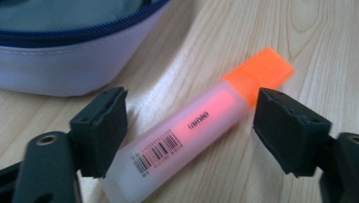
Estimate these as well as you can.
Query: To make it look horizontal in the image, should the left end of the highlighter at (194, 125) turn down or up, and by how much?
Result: turn it 39° up
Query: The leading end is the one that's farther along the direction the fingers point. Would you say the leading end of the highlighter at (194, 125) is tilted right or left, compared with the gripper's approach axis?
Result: right
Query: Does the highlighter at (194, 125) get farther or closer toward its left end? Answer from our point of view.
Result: closer
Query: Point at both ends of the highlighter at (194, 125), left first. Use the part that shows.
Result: (107, 196) and (280, 54)
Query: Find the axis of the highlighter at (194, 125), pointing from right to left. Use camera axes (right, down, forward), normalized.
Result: x=-0.77, y=0.57, z=-0.29
